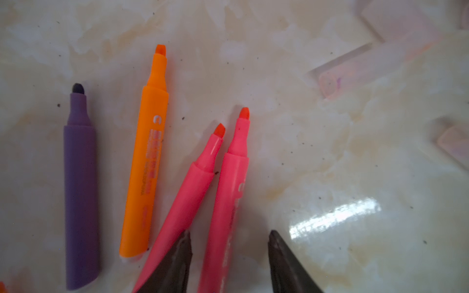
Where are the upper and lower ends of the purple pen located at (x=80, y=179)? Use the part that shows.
(x=78, y=83) and (x=82, y=286)
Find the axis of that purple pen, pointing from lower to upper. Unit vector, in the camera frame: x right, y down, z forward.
x=-0.02, y=-1.00, z=0.00
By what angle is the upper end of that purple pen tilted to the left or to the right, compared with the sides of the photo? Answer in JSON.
{"direction": "left", "degrees": 1}
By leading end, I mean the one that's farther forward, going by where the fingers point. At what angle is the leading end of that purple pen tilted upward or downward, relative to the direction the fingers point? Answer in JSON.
{"direction": "up", "degrees": 63}
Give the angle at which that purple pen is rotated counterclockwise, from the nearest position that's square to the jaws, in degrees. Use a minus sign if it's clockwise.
1
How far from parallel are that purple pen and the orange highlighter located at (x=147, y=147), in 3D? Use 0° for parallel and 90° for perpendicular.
10 degrees
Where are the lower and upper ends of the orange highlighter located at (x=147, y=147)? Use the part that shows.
(x=132, y=259) and (x=161, y=44)
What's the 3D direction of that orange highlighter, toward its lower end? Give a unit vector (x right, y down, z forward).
x=-0.14, y=0.99, z=-0.01
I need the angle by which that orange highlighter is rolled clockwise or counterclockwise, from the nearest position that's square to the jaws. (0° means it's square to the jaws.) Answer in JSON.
{"direction": "CW", "degrees": 9}
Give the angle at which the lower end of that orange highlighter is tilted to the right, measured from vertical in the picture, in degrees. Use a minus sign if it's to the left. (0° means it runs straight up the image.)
-8
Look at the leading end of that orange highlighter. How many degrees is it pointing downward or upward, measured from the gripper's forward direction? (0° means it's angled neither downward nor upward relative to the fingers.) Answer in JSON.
{"direction": "up", "degrees": 63}
